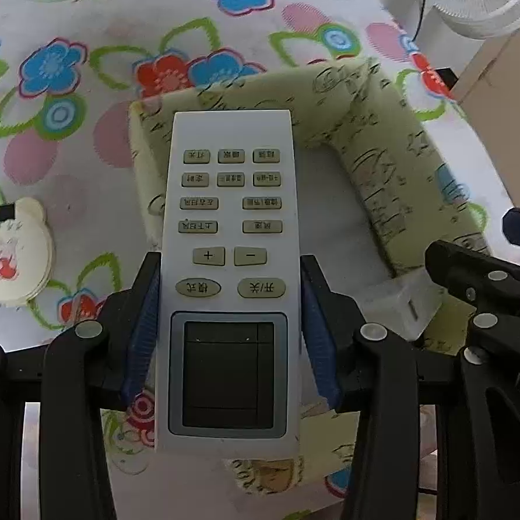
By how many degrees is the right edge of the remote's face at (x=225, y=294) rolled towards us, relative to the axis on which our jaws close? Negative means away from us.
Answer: 4
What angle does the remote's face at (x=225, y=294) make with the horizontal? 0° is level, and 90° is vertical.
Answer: 6°
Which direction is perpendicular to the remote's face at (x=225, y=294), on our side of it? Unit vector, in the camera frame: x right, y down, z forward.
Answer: [0.03, -0.20, -0.98]
